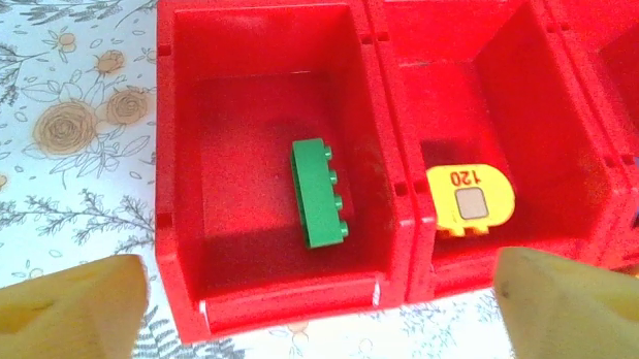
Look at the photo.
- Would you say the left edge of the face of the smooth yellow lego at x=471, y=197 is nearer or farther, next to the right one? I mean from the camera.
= Nearer.
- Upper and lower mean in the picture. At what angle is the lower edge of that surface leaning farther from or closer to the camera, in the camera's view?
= 14° closer.
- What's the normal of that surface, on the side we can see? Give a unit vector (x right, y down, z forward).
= [0.15, -0.24, -0.96]
